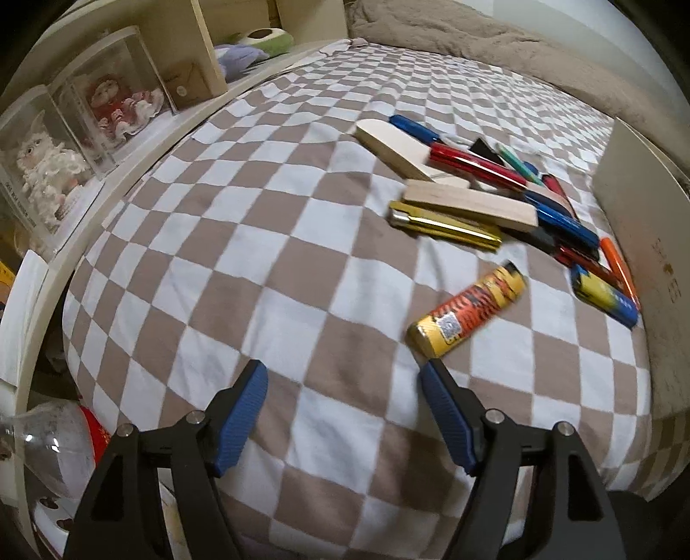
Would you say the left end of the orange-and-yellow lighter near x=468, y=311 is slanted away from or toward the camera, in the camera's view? Toward the camera
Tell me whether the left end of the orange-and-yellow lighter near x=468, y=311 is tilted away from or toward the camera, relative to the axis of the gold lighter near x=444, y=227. Toward the camera
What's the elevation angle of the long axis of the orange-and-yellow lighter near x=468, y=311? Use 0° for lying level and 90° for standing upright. 2°
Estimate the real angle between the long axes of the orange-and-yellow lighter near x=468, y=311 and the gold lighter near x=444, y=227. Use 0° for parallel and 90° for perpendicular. 46°
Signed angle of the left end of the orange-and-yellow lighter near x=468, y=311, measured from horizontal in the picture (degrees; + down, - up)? 37
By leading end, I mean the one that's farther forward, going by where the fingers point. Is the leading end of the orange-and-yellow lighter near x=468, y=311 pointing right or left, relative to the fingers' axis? Right
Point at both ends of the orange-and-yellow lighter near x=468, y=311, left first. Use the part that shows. x=413, y=350 and x=519, y=270
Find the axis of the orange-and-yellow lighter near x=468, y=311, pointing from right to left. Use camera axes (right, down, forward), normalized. (-0.86, 0.44, -0.27)
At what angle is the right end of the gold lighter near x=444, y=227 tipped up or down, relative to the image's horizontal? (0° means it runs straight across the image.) Down by 16°
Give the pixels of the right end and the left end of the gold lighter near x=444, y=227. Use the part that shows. x=501, y=245 and x=387, y=212
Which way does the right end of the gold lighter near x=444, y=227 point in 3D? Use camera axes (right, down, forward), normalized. (0.97, 0.23, -0.12)
